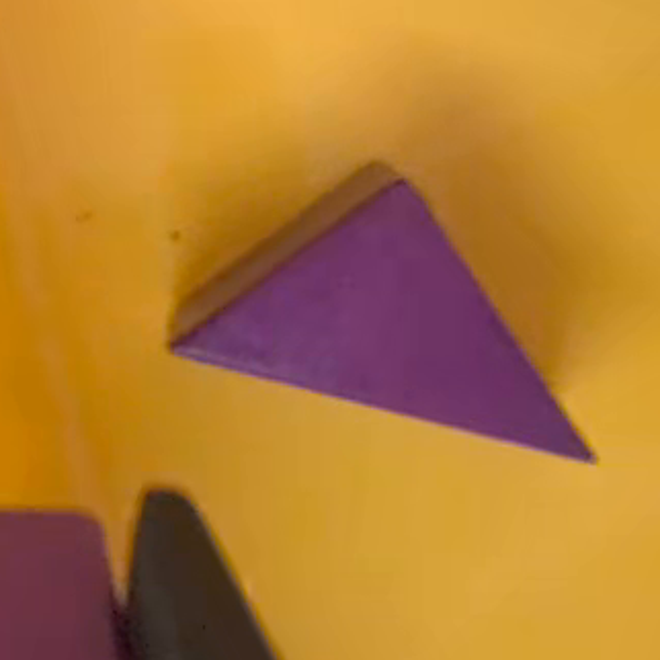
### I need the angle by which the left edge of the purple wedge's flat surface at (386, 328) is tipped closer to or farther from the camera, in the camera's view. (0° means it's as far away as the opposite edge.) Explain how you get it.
Normal (right, down, forward): x=0.09, y=0.16, z=-0.98
Result: 7° closer.

